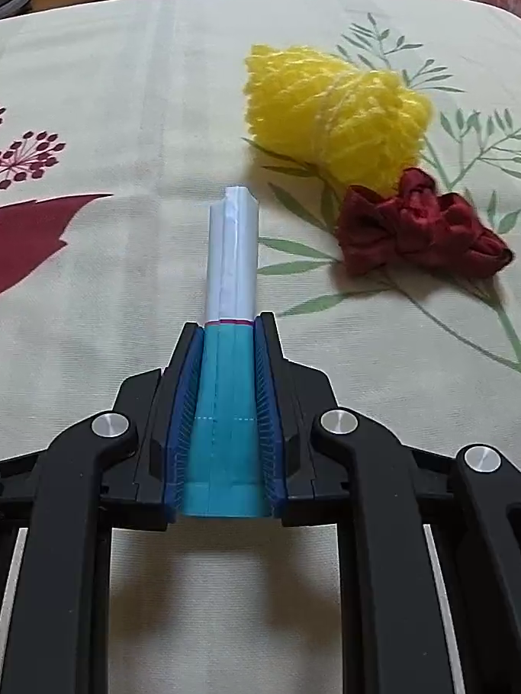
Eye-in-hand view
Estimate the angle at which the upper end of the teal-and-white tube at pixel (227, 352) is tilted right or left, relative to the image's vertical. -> 3 deg right
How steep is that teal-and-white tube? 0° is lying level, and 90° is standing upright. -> 5 deg
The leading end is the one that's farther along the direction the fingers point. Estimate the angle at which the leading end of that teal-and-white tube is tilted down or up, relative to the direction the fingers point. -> 27 deg up
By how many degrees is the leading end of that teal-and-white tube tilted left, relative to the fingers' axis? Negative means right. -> -3
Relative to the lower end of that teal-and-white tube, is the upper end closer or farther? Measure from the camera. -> farther
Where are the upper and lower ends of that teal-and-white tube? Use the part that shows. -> (235, 186) and (219, 516)
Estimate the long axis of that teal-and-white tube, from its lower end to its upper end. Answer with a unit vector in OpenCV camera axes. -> [0.00, -0.85, 0.53]
